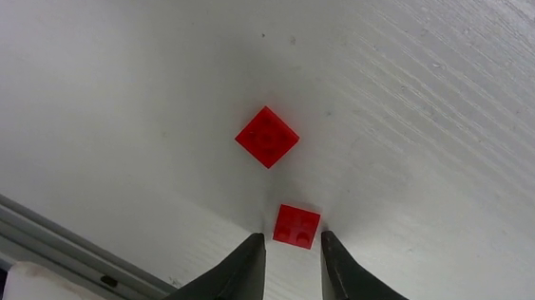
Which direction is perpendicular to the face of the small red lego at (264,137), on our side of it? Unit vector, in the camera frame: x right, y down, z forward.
(-0.20, 0.32, -0.92)
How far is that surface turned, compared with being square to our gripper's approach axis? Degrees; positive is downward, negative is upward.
-25
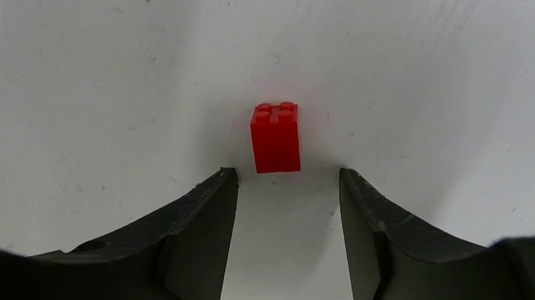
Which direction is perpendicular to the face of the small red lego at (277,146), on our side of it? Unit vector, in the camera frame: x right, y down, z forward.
(-0.03, 0.53, -0.85)
